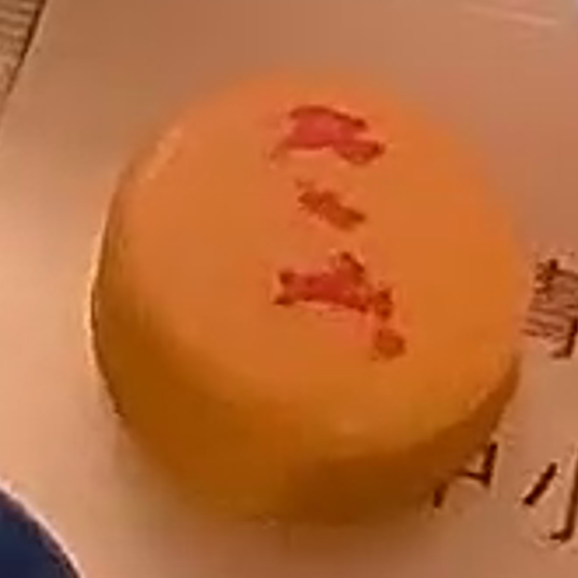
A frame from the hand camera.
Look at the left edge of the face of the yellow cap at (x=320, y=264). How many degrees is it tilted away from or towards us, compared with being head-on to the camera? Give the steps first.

Normal (right, down, forward): x=0.09, y=-0.48, z=-0.87
Result: Towards us by 7°

